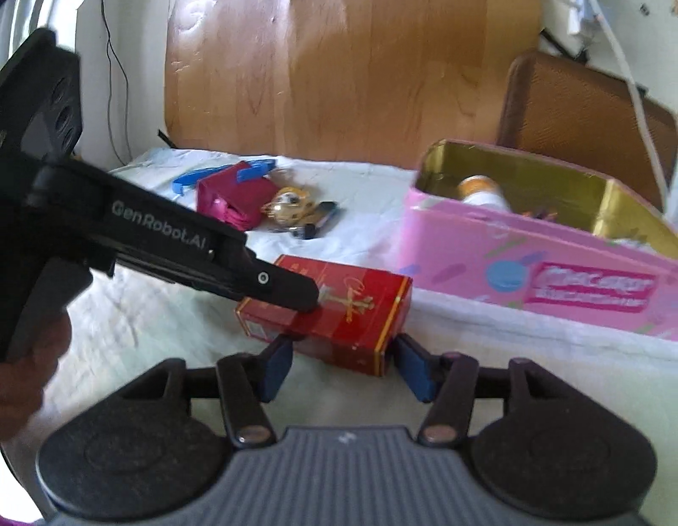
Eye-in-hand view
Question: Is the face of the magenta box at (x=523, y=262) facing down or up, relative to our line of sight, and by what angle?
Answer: 29 degrees down.

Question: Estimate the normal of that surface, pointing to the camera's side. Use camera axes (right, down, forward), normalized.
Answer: [-0.36, 0.48, -0.80]

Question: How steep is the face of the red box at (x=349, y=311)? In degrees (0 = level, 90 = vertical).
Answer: 13 degrees.

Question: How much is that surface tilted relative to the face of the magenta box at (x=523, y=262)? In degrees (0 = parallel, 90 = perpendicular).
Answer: 78 degrees.

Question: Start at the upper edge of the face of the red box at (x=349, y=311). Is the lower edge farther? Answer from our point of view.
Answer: No.

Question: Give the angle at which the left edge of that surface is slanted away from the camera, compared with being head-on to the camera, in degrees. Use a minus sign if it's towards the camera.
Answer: 7

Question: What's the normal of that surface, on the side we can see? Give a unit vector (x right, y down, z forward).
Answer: [-0.12, -0.75, -0.65]

